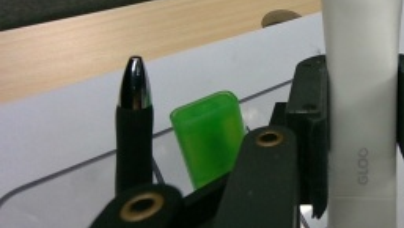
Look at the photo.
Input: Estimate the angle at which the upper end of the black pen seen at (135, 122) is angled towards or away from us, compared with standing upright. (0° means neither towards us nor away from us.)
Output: away from us by 33 degrees
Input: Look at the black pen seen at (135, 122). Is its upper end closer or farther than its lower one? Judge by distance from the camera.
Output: closer
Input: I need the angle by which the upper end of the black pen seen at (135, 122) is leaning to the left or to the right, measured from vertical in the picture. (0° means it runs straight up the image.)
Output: to the right by 1 degree
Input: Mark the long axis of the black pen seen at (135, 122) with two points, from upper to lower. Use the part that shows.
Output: (136, 57) and (134, 191)
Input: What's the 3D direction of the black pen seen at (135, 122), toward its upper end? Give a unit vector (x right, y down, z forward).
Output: x=0.02, y=-0.94, z=-0.34
